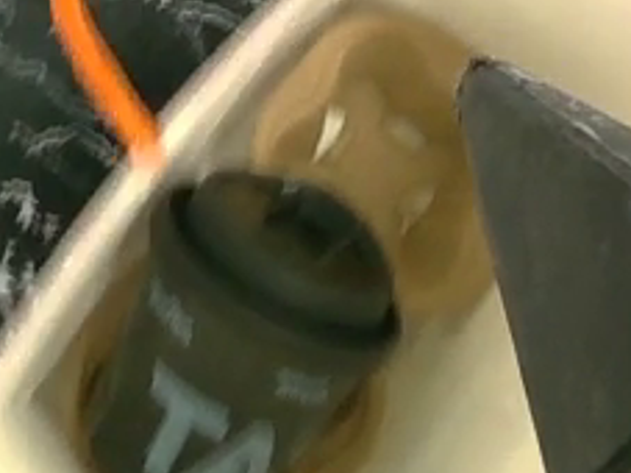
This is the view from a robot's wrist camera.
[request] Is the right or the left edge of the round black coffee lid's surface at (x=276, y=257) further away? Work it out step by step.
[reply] Normal (right, down, forward): x=0.48, y=-0.75, z=-0.47
Result: Right.
